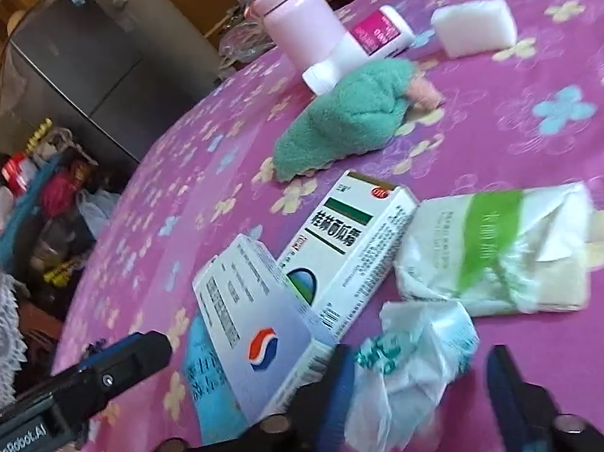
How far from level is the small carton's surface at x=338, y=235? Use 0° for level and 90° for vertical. 0°
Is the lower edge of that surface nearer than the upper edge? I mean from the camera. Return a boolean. True
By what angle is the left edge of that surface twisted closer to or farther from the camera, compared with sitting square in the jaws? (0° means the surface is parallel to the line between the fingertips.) Farther by 27°
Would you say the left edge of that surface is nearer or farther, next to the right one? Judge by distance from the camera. Farther
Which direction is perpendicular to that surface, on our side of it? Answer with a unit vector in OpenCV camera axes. x=-0.65, y=-0.54, z=-0.53
